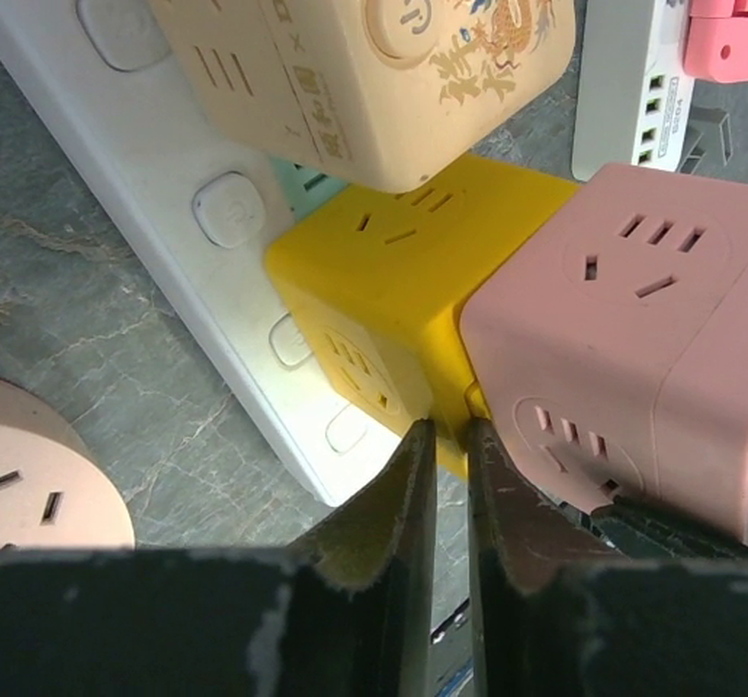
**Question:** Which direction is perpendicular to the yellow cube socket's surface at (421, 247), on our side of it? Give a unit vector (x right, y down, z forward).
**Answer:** x=-0.35, y=-0.61, z=-0.71

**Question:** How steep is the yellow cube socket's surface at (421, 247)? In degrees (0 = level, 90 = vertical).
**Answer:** 88 degrees

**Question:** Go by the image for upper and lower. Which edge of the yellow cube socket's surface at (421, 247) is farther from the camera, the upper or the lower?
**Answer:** the upper edge

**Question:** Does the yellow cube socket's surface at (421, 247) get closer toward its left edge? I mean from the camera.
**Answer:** no

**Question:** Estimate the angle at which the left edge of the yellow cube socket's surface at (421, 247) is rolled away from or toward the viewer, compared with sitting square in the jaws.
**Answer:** 15 degrees away from the viewer

